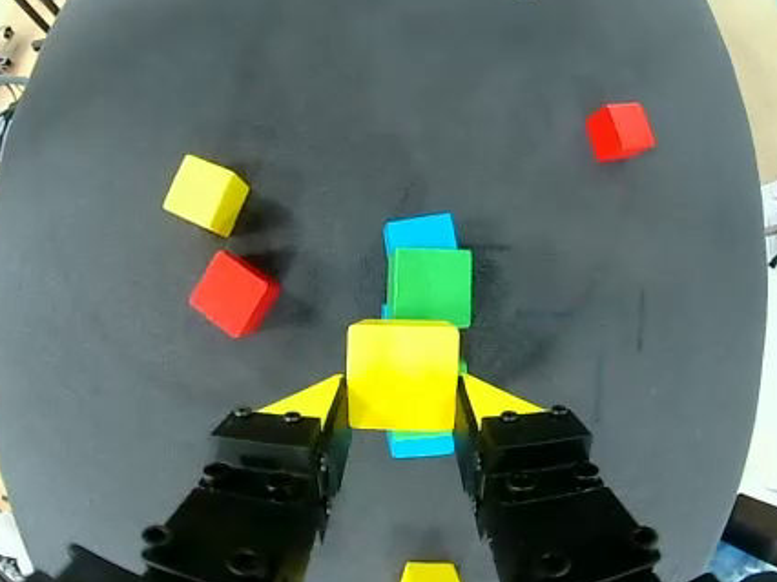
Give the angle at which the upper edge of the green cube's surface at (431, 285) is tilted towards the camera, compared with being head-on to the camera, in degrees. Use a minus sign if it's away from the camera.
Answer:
-1
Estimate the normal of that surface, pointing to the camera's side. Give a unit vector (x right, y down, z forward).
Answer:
x=0.06, y=0.00, z=-1.00
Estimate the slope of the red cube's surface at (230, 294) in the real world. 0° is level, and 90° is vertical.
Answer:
1 degree
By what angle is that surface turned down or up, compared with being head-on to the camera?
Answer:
0 degrees
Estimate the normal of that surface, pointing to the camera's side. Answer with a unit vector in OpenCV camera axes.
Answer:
x=0.08, y=-0.01, z=-1.00
